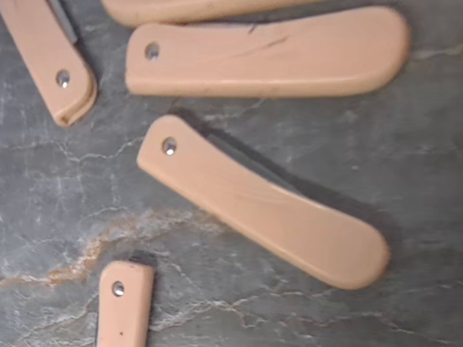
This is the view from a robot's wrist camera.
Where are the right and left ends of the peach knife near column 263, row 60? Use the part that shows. column 408, row 57 and column 123, row 64
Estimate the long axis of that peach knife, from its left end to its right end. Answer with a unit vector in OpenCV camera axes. (0.95, 0.03, -0.30)
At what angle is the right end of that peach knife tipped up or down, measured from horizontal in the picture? 1 degree up
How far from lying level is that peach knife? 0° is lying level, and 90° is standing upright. 2 degrees
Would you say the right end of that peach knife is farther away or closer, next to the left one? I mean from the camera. closer
